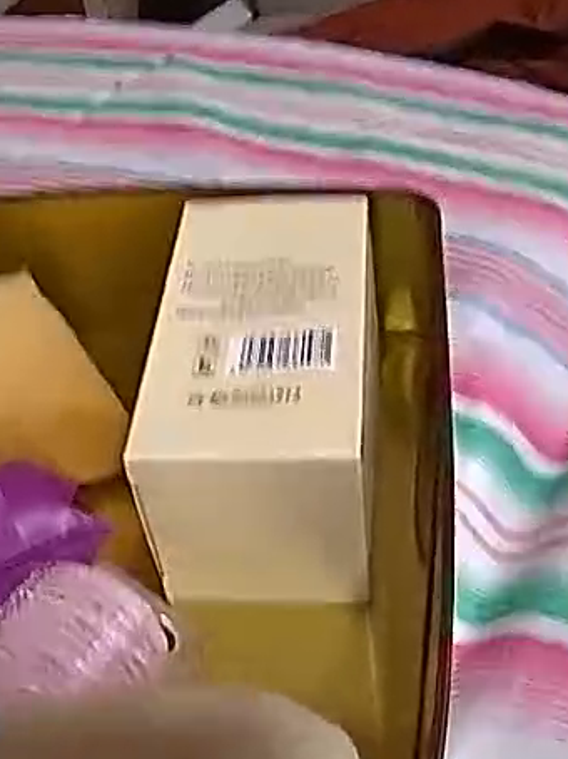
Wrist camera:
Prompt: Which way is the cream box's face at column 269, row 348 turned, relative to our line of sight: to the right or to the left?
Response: left

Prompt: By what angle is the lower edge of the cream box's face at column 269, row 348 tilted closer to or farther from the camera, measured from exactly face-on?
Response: closer by 49 degrees

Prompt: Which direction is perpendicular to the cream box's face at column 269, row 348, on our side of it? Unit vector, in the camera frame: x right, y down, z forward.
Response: [-0.11, -0.73, -0.68]

